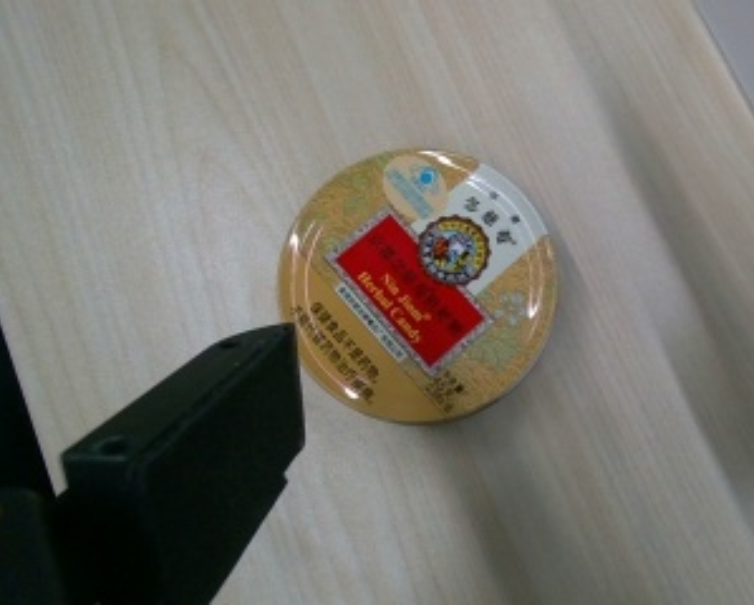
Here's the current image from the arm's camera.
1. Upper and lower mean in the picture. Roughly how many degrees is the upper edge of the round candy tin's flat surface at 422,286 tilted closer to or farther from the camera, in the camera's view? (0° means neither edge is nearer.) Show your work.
Normal (right, down, forward): (-0.18, -0.17, -0.97)
Result: 12 deg farther
